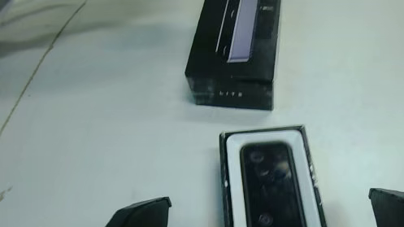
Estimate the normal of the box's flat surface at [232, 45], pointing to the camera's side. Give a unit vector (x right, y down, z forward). [-0.21, -0.64, -0.74]
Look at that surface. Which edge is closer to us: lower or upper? Lower
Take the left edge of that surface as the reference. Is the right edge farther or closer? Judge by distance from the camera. Closer
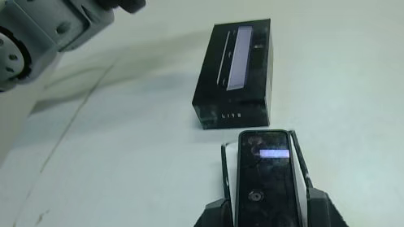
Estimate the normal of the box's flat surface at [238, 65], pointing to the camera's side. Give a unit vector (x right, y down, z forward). [-0.30, -0.74, -0.60]
